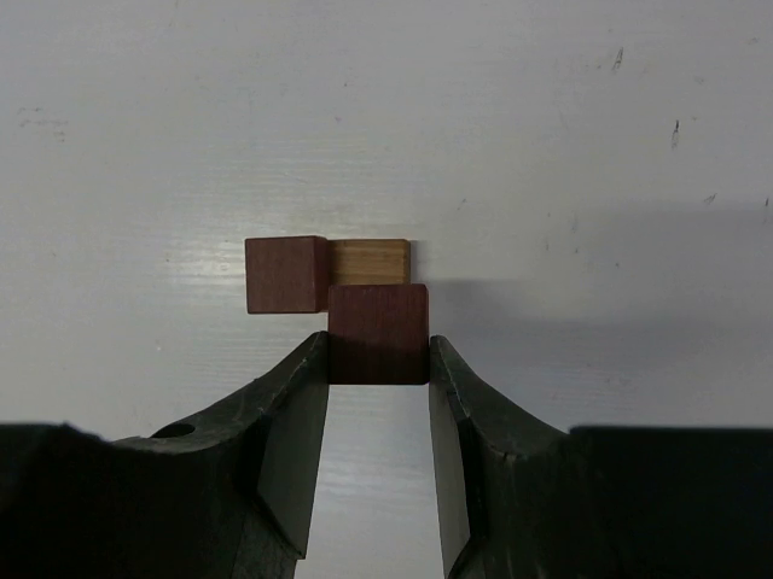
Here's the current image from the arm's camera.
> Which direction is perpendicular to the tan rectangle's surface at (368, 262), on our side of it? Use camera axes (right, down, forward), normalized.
(-0.16, 0.02, -0.99)
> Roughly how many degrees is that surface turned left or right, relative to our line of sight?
11° left.
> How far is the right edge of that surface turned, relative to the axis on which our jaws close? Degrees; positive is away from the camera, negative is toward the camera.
-7
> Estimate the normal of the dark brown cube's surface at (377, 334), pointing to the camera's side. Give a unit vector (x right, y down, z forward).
(-0.08, -0.01, -1.00)
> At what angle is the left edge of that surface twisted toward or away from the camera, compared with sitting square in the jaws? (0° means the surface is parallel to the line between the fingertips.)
3° away.
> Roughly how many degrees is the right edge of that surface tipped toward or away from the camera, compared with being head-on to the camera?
6° toward.
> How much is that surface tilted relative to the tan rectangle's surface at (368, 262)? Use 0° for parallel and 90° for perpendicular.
5°.
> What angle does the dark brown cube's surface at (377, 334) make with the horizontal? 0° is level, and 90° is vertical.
7°.
